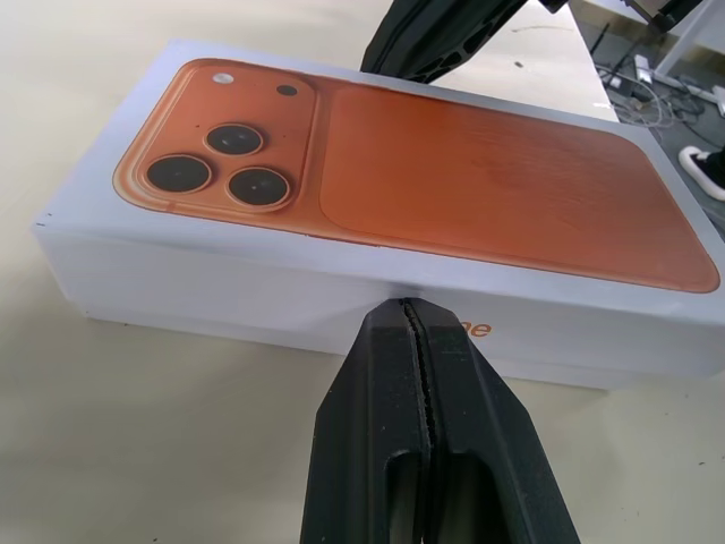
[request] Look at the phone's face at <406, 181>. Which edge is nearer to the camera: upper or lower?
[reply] Lower.
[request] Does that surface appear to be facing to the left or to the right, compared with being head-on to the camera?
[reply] Right.
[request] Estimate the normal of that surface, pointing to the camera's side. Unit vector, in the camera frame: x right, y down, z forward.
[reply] x=0.16, y=-0.66, z=-0.73
